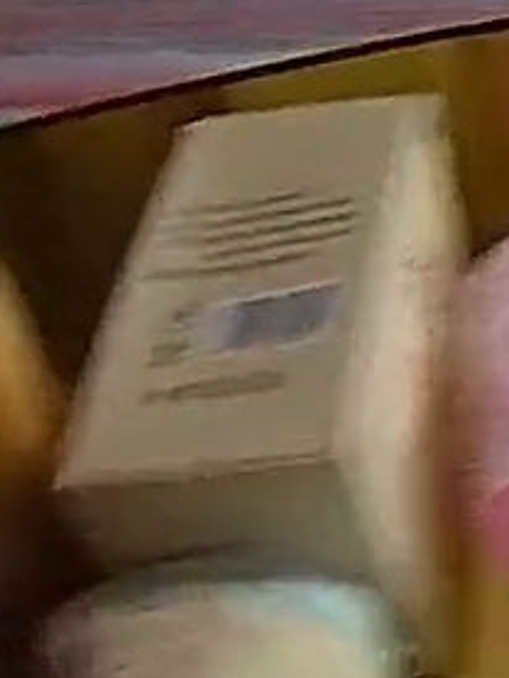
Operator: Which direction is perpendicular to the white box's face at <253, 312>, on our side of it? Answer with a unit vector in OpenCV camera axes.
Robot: (-0.29, -0.74, -0.60)
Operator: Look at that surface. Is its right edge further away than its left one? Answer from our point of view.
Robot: No.
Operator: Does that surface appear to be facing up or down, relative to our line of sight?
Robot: Up.
